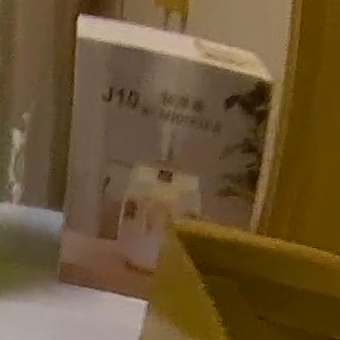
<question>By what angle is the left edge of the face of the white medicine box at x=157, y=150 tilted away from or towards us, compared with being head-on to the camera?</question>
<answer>Towards by 4°.</answer>
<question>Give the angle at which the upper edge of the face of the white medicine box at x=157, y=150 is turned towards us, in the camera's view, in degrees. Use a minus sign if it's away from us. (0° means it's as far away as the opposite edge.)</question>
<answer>15</answer>
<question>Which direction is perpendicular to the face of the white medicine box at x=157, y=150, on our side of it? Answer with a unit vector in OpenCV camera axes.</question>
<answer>(0.08, 0.28, -0.96)</answer>
